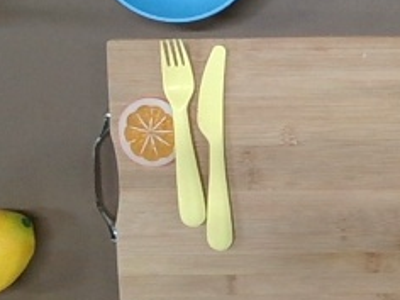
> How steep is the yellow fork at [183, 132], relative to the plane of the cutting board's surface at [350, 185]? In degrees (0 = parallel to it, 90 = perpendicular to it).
1 degree.
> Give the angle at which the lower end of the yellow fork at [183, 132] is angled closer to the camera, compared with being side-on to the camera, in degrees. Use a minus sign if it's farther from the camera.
-9
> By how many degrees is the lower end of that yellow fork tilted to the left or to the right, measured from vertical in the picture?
Right by 7 degrees.
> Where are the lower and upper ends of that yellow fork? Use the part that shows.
[194, 226] and [172, 39]
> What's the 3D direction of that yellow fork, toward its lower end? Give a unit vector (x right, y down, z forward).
[0.12, 0.98, 0.18]
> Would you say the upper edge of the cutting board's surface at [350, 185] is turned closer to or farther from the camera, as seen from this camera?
Closer.
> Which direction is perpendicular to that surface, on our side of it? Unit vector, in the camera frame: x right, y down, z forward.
[-0.25, 0.21, -0.94]
